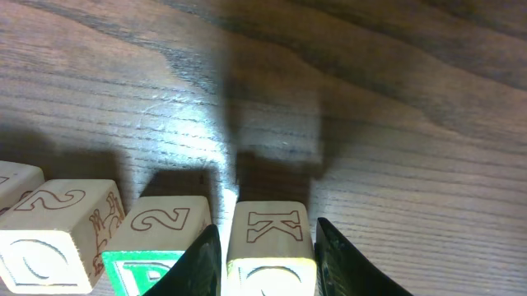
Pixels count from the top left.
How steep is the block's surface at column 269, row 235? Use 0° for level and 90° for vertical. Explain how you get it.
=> Normal (right, down, forward): x=-0.02, y=-0.87, z=-0.50
Up: x=0.00, y=0.42, z=-0.91
Result: 85 degrees
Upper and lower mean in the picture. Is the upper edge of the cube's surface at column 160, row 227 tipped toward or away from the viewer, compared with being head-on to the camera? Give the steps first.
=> Normal (right, down, forward): x=0.01, y=-0.88, z=-0.48
Result: away from the viewer
